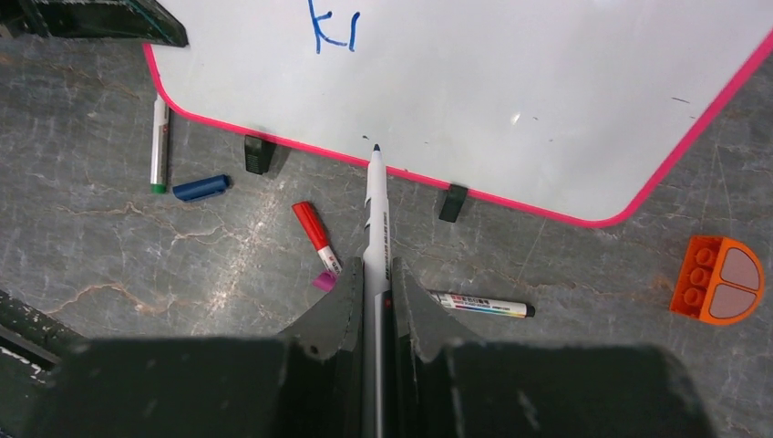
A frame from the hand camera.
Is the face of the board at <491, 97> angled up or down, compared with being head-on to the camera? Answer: Down
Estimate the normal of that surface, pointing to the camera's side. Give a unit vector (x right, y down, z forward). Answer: (-0.23, 0.67, -0.71)
